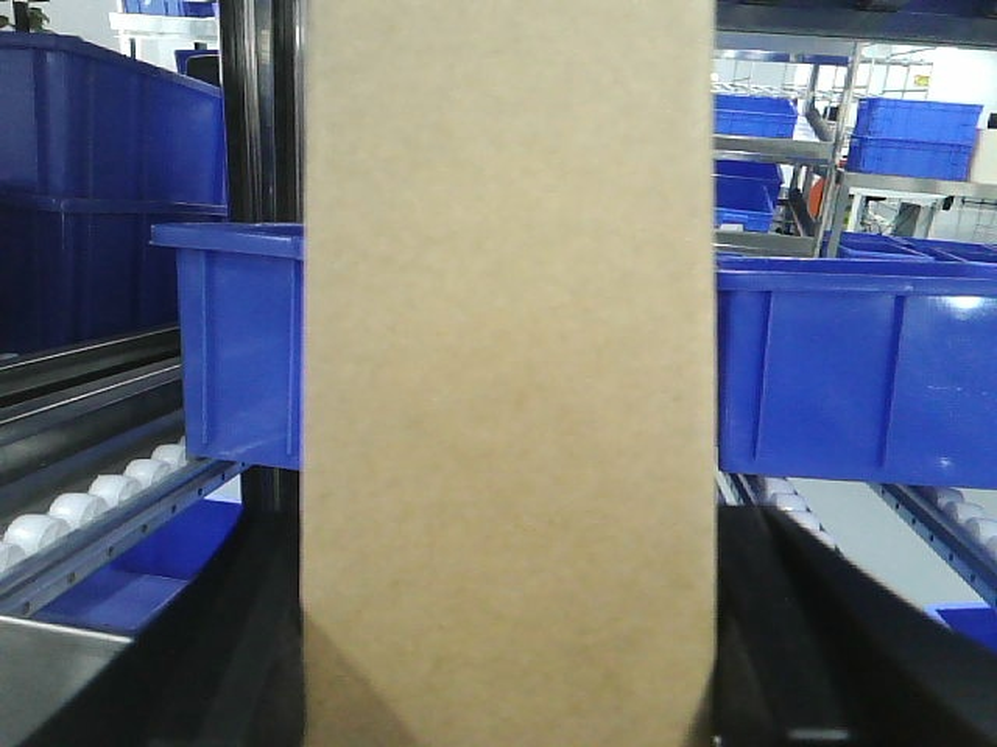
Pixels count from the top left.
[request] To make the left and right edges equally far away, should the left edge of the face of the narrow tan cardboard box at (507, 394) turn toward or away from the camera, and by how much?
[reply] turn it 2 degrees toward the camera
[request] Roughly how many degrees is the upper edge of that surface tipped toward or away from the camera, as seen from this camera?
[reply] 4 degrees toward the camera
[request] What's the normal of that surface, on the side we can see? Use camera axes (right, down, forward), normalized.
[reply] (-0.04, 0.05, -1.00)
